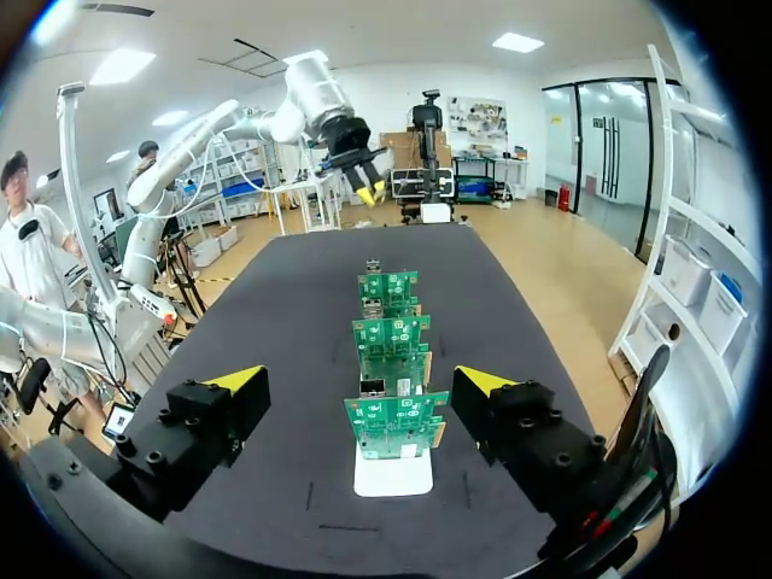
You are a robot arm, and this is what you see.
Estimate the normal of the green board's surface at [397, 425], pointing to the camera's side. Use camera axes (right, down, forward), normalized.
x=0.04, y=0.53, z=-0.85
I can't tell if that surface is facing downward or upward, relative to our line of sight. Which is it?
Downward.
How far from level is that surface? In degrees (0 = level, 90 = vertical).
89 degrees.
